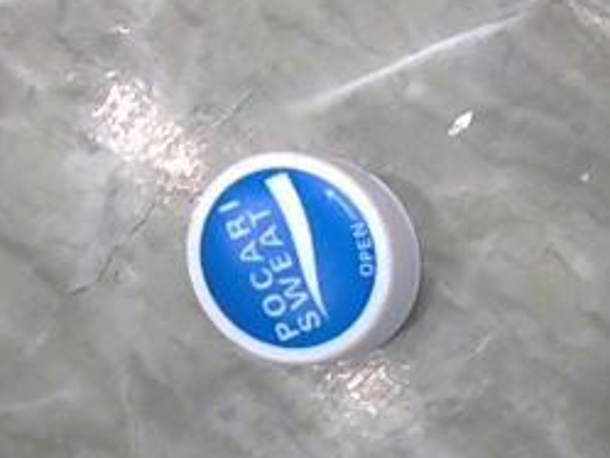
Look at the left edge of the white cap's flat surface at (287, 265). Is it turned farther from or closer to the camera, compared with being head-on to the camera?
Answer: Farther.
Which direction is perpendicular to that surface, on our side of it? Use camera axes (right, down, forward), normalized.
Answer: [-0.28, -0.02, -0.96]
